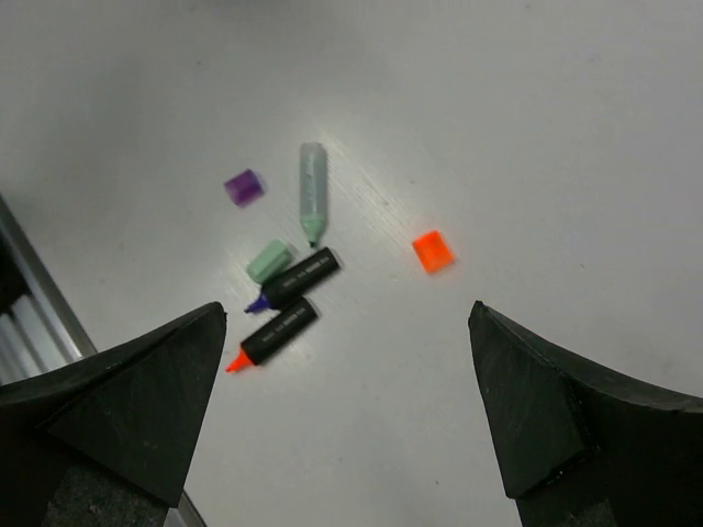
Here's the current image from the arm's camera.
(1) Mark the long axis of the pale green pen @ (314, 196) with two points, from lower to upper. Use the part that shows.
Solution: (314, 247) and (314, 143)
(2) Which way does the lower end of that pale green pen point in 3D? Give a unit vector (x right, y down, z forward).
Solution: x=0.02, y=0.98, z=-0.18
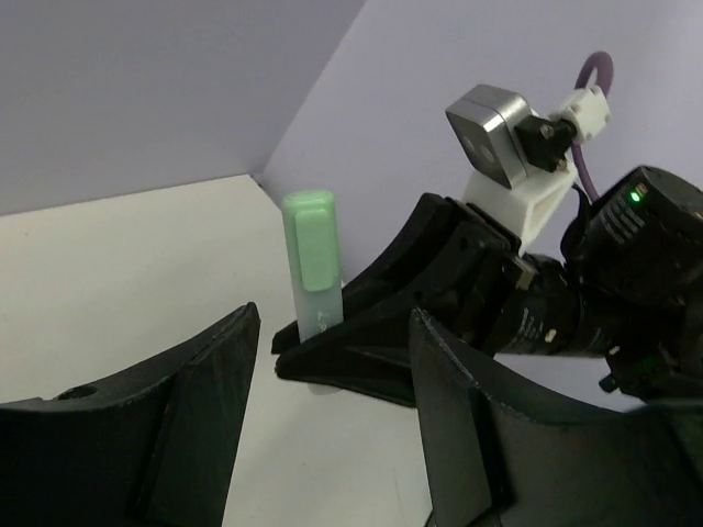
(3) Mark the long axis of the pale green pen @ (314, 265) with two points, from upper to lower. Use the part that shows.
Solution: (306, 191) and (323, 339)
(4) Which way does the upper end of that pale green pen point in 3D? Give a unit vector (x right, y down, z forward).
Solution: x=-0.04, y=-0.81, z=-0.58
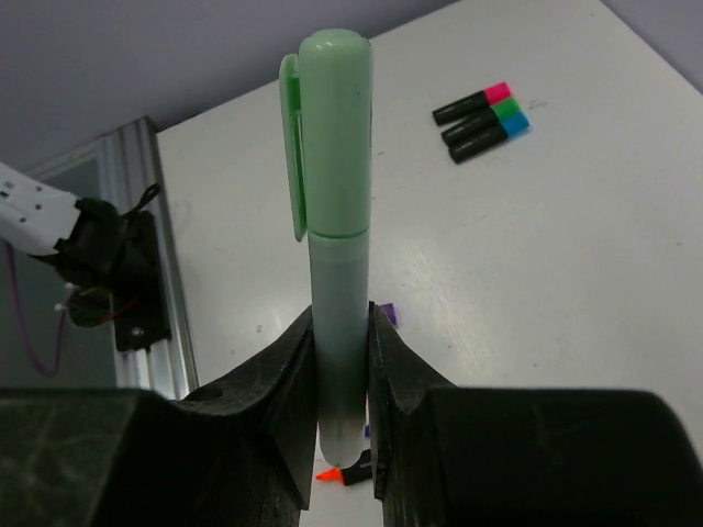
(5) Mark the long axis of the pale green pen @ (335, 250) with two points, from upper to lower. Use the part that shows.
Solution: (319, 30) and (351, 465)
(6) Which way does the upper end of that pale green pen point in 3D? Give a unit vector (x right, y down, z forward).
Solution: x=-0.05, y=-0.87, z=-0.48
